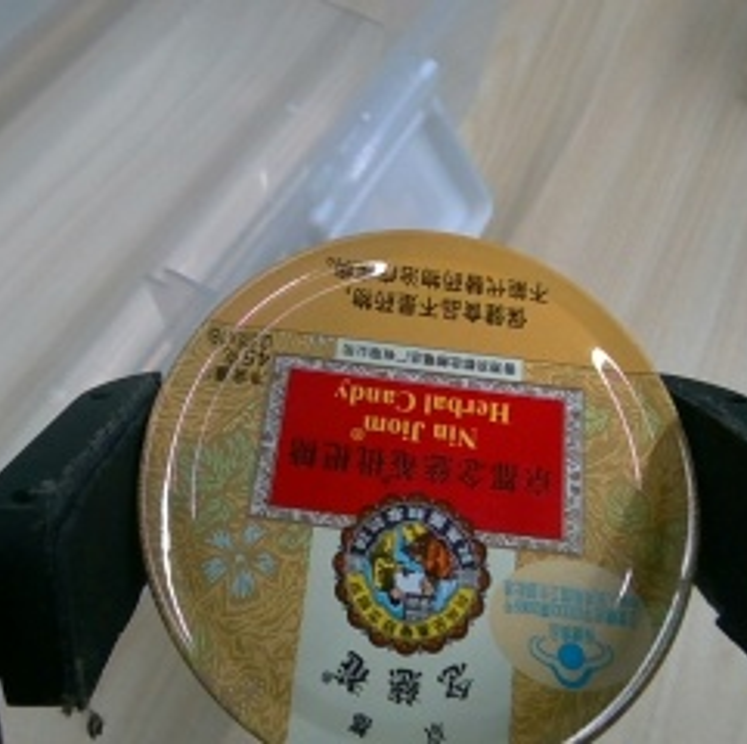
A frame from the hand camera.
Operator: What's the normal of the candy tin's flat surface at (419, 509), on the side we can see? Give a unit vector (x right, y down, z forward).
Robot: (0.08, -0.31, -0.95)
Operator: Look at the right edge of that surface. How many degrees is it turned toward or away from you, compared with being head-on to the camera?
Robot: 8 degrees away
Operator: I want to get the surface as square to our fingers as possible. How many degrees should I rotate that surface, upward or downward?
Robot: Turn it 35 degrees down
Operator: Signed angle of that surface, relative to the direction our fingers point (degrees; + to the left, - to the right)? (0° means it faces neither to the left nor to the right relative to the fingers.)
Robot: -3
